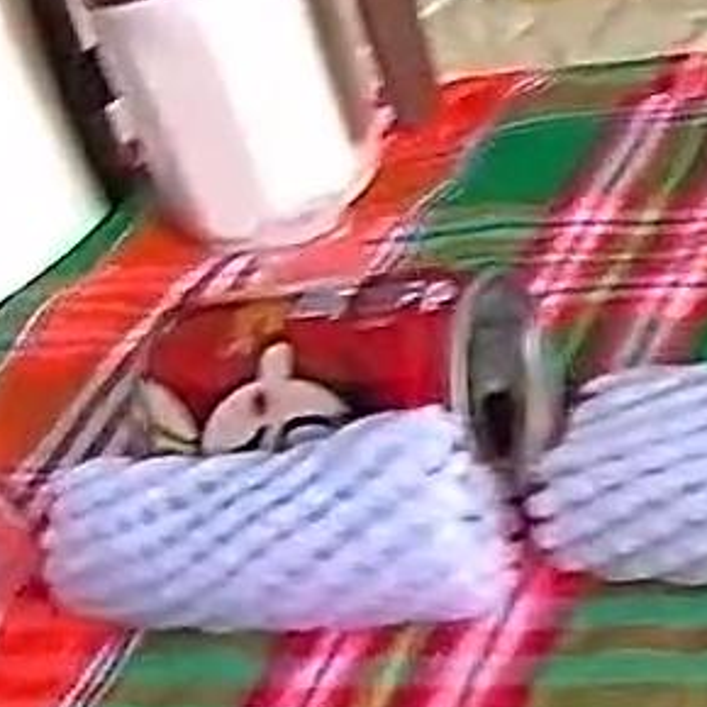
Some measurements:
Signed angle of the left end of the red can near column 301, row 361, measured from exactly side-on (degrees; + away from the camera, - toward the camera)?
32
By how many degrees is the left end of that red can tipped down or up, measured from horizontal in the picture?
10° down
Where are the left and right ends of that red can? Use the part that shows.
column 127, row 395 and column 477, row 330
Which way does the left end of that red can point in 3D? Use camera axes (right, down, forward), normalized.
[-0.86, 0.14, 0.50]
